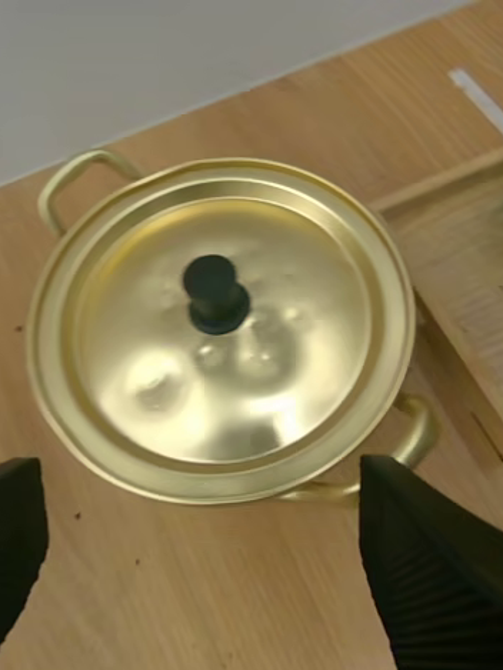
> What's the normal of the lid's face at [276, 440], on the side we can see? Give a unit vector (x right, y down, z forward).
x=-0.10, y=-0.43, z=-0.90
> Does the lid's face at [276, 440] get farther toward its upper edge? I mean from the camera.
Yes.
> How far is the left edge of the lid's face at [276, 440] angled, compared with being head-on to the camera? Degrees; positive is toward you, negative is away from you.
-3
